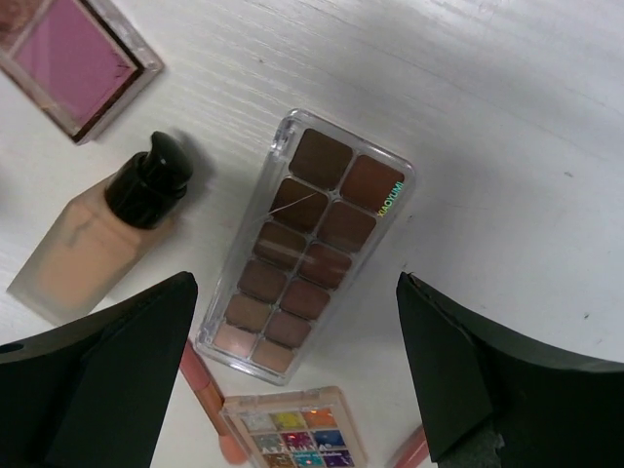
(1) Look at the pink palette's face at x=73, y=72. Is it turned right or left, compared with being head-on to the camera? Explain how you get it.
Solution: Normal (right, down, forward): (-0.22, 0.37, -0.90)
Result: Left.
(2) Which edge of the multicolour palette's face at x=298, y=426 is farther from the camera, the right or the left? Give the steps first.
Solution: Normal (right, down, forward): (-0.13, 0.44, -0.89)
Result: The left edge.
